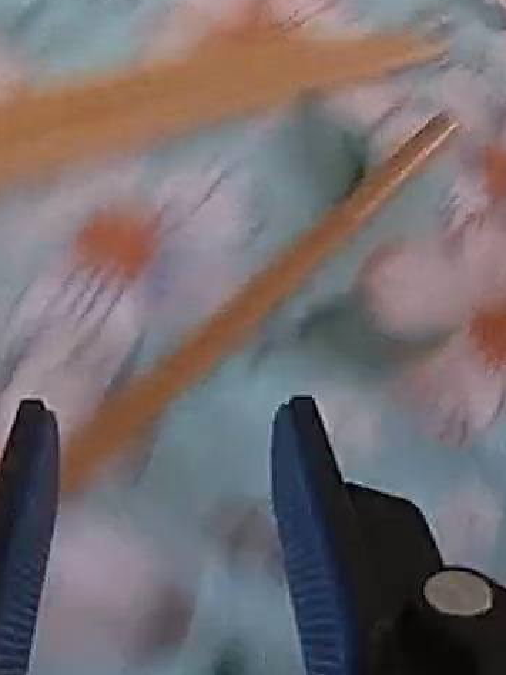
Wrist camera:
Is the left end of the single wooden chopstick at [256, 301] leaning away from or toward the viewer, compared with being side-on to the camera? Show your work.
Ends: left [54, 479]; right [453, 117]
Axis, right to left (right, down, forward): [-0.61, 0.57, -0.55]
Result: Toward.
